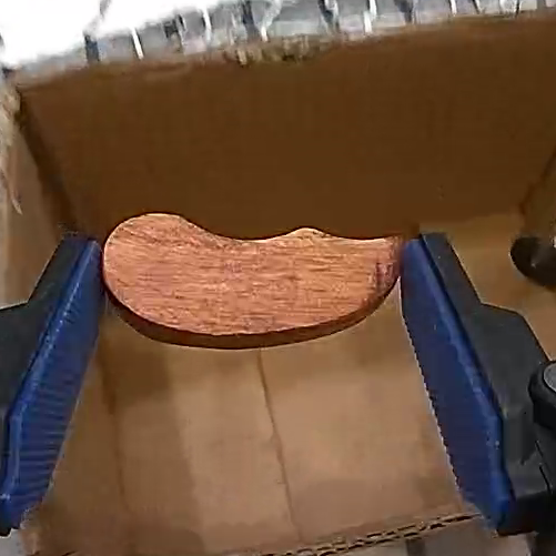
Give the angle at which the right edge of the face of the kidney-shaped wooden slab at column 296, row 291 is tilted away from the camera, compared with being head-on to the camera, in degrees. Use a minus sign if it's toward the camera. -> 10
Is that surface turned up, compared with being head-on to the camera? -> Yes
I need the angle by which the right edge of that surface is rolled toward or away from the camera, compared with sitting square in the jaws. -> 5° away
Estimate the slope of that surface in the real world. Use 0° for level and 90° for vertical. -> 9°
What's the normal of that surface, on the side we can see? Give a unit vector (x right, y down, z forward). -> (0.13, -0.30, -0.94)
